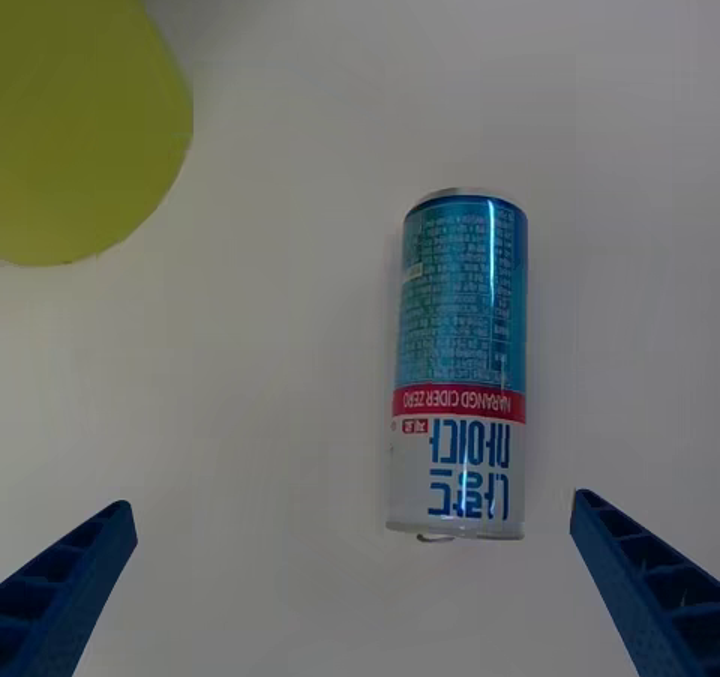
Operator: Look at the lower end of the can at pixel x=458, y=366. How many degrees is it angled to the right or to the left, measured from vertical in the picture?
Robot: left by 2°
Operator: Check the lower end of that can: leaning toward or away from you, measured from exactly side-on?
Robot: toward
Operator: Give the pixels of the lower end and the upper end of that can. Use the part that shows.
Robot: x=451, y=543 and x=464, y=191
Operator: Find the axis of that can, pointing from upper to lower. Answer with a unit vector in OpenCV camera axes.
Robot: x=-0.07, y=0.97, z=-0.24
